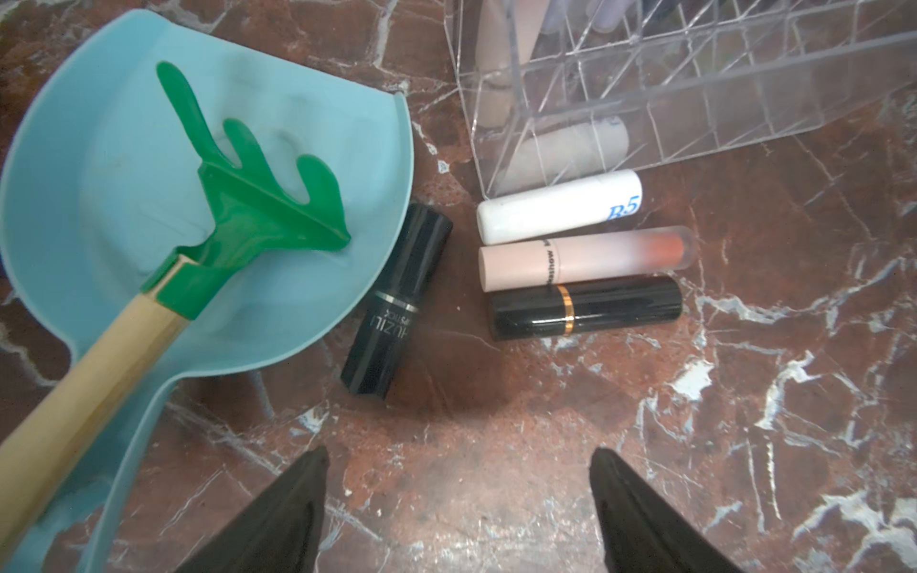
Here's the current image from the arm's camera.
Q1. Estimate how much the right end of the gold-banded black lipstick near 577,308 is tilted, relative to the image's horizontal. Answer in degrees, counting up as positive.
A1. 7

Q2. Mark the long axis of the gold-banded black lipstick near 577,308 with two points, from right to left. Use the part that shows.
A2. 682,295 and 489,320

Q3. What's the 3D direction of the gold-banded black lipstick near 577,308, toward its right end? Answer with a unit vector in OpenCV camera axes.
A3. (0.99, -0.11, 0.06)

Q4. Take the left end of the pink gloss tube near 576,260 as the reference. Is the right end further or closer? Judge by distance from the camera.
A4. Further

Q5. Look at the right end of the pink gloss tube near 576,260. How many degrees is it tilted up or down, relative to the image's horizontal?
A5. 7 deg up

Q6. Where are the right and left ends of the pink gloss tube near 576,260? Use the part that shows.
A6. 697,245 and 479,272

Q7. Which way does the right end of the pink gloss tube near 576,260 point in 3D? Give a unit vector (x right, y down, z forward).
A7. (0.99, -0.12, 0.09)

